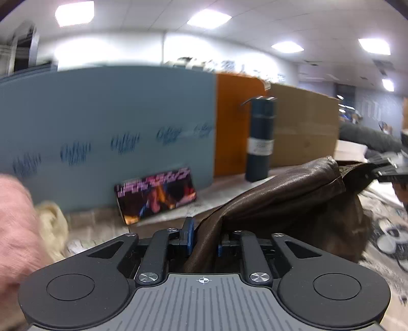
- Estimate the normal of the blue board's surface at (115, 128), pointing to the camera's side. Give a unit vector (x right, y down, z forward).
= x=0.65, y=0.22, z=-0.72
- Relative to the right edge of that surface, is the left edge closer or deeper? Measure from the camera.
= Closer
